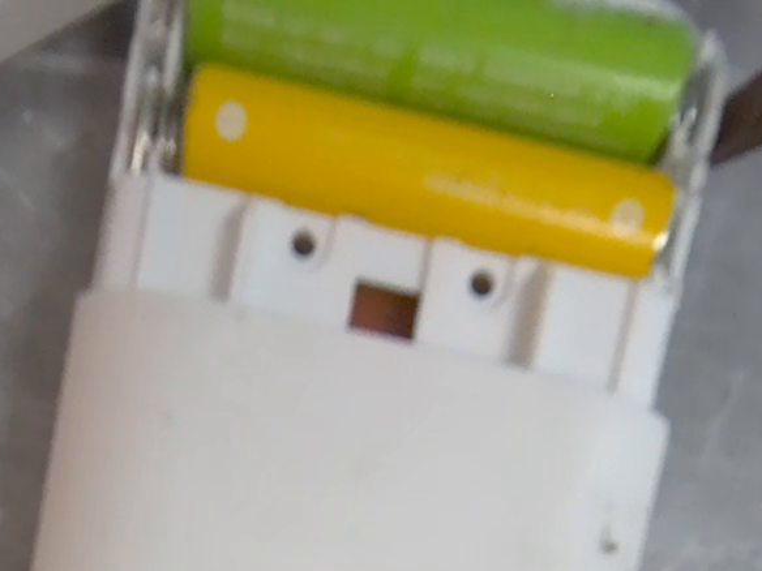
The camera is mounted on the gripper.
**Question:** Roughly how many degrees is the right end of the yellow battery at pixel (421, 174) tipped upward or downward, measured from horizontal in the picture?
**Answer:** 13° down

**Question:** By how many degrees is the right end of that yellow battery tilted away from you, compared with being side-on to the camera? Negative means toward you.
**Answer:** 6

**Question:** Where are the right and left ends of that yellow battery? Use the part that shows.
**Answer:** (667, 231) and (184, 120)

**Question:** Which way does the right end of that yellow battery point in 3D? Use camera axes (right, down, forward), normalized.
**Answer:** [0.97, 0.23, 0.09]

